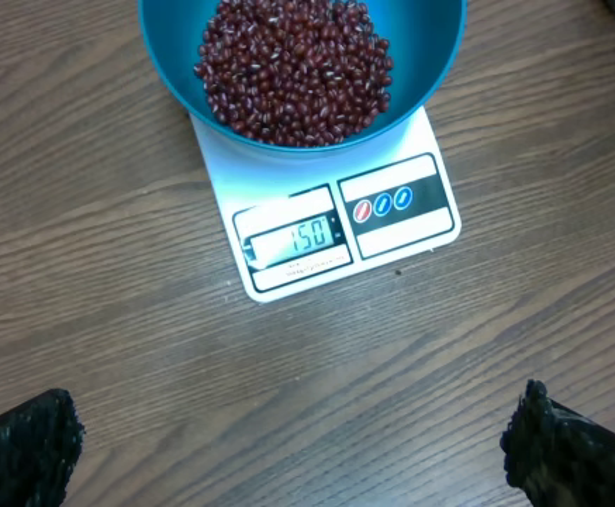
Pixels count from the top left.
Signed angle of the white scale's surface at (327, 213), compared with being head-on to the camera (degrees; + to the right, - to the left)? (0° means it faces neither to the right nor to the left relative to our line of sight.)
6
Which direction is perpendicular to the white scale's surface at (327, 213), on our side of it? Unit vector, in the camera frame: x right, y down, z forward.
x=0.05, y=0.00, z=-1.00
